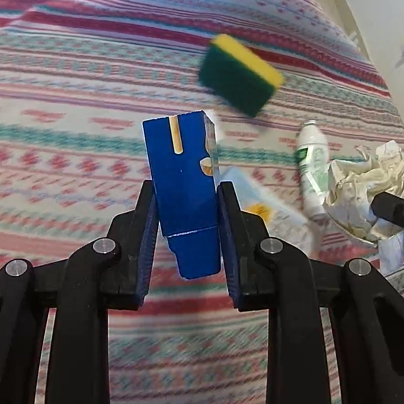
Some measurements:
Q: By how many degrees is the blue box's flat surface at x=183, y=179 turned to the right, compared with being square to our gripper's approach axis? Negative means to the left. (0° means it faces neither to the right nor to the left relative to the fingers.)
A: 0
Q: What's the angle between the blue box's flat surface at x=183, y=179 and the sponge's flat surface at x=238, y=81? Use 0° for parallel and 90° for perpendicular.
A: 55 degrees
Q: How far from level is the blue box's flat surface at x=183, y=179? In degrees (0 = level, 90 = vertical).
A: 36 degrees
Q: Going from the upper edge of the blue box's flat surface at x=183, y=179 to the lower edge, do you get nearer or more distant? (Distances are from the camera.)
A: more distant
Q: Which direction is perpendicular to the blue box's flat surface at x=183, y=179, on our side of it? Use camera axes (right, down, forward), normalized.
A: [0.05, 0.24, -0.97]
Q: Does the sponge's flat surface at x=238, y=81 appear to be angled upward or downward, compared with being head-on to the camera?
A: down
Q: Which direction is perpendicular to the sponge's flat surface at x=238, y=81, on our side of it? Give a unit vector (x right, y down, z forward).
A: [-0.50, 0.76, -0.43]
